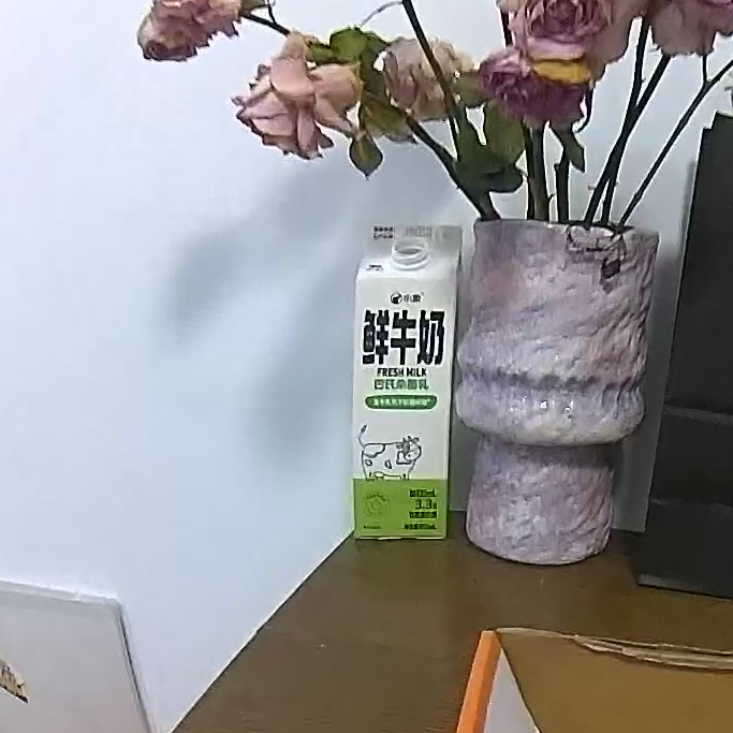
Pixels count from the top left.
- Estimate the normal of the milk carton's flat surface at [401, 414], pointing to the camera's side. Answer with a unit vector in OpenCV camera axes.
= [-0.16, 0.18, -0.97]
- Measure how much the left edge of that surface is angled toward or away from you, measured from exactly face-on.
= 7 degrees away.
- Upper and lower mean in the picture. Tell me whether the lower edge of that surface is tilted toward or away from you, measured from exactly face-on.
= Away.
